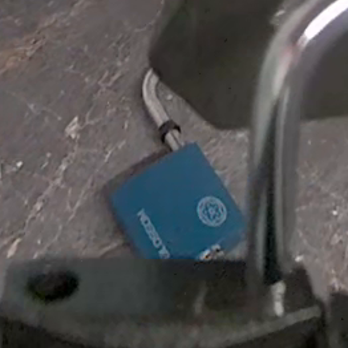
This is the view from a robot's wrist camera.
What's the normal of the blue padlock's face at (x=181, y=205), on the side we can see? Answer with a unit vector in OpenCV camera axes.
(0.00, -0.47, -0.88)

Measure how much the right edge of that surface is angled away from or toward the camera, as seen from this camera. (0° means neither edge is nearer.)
0 degrees.

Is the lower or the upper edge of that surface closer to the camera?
Lower.

